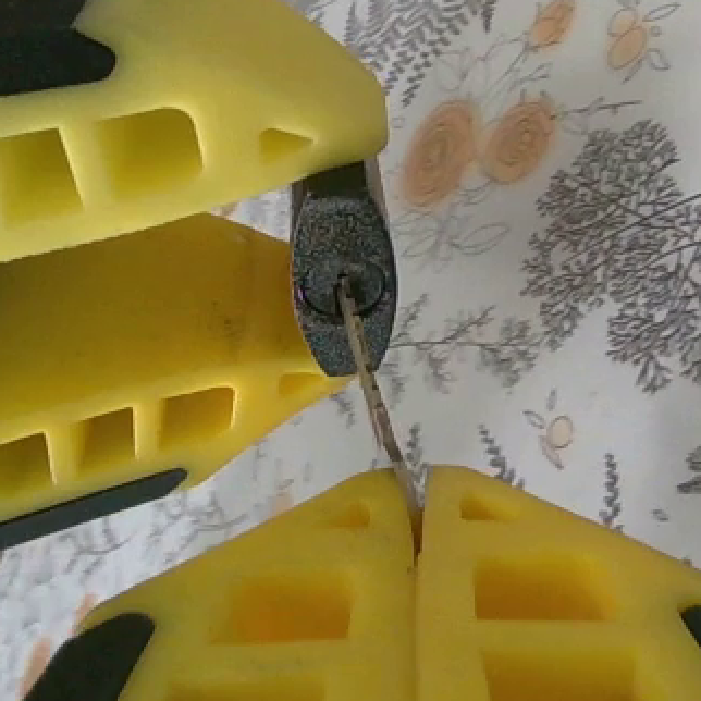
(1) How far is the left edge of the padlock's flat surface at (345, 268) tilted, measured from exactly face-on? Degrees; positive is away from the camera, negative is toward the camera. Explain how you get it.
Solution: Normal (right, down, forward): (0.11, 0.70, -0.71)
Result: -7
